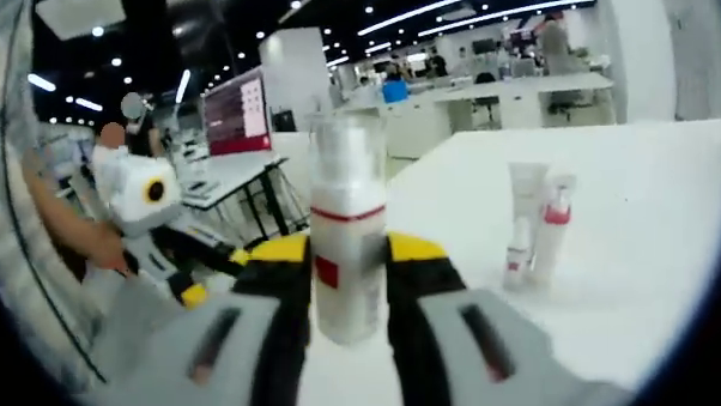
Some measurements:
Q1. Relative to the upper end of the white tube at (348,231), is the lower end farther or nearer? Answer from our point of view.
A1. farther

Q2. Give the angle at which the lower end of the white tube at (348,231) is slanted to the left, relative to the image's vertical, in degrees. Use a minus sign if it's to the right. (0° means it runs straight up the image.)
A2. -1

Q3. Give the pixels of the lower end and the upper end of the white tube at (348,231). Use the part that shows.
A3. (351,344) and (345,116)

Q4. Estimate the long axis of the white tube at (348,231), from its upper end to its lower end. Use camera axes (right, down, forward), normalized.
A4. x=0.02, y=0.96, z=0.27

